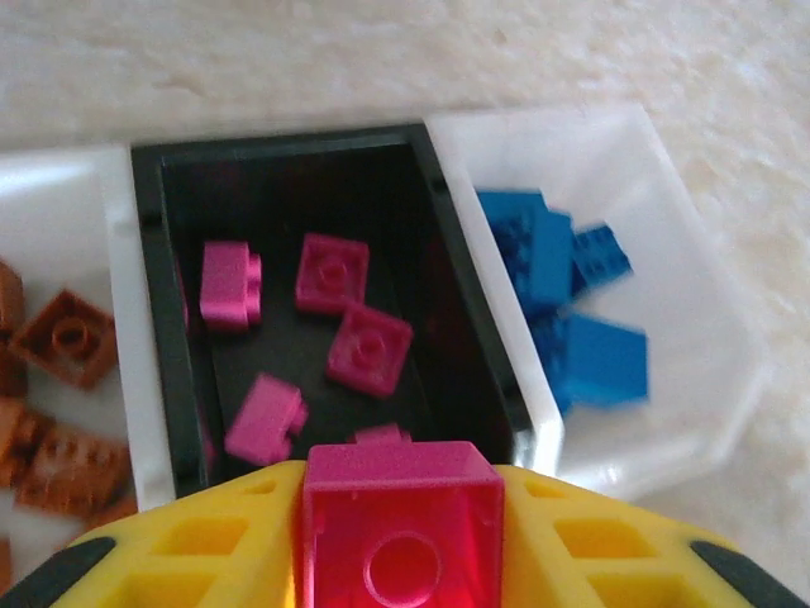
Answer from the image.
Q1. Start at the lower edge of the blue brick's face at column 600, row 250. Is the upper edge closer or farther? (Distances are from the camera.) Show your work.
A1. Normal (right, down, forward): x=0.21, y=-0.29, z=-0.93
Result: farther

